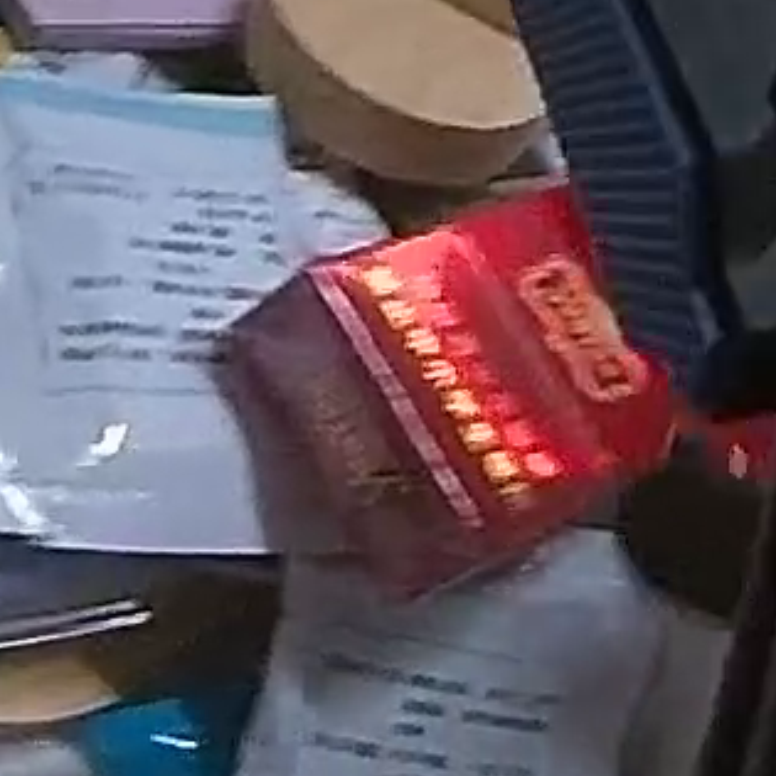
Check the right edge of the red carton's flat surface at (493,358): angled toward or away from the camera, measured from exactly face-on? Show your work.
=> Normal (right, down, forward): [0.36, -0.44, -0.82]
Result: Away from the camera
